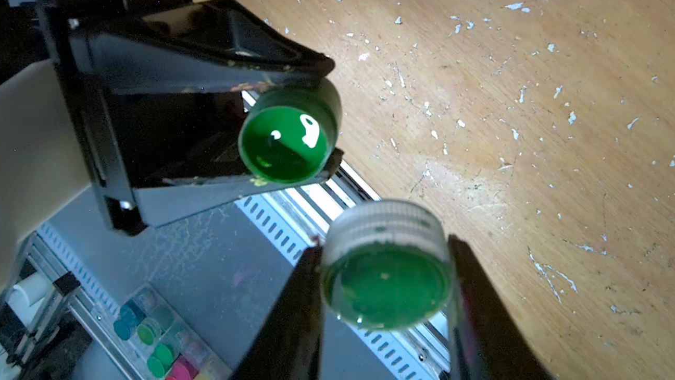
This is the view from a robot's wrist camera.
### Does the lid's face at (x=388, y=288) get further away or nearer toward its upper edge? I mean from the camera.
nearer

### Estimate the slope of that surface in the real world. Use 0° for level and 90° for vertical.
16 deg

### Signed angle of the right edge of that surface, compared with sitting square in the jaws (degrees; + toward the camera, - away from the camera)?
2

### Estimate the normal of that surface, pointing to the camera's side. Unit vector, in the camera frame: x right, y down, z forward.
(-0.13, 0.55, -0.82)

